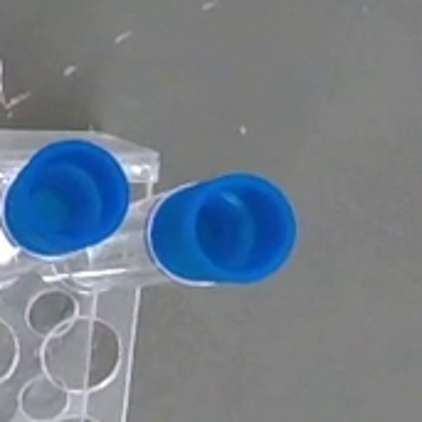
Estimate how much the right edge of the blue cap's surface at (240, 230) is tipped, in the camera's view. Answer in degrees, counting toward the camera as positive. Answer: -21
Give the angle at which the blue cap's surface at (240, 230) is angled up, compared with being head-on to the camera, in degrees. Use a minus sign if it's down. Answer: -2
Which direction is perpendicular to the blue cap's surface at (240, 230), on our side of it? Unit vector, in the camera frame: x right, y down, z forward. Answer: x=0.34, y=0.01, z=-0.94
